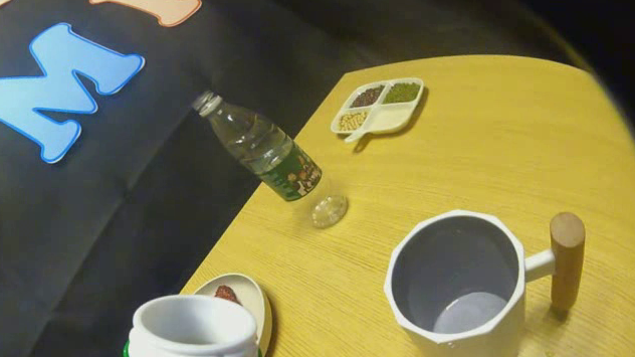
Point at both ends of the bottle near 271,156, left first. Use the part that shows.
198,97 and 337,221
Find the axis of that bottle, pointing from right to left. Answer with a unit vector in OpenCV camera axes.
[-0.53, -0.64, -0.55]
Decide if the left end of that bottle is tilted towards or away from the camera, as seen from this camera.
Towards the camera
